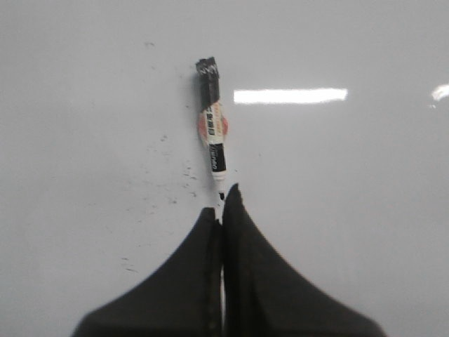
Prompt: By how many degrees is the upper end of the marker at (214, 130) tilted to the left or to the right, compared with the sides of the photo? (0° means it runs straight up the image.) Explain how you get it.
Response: Ends: upper (206, 57); lower (221, 199)
Result: 6 degrees to the left

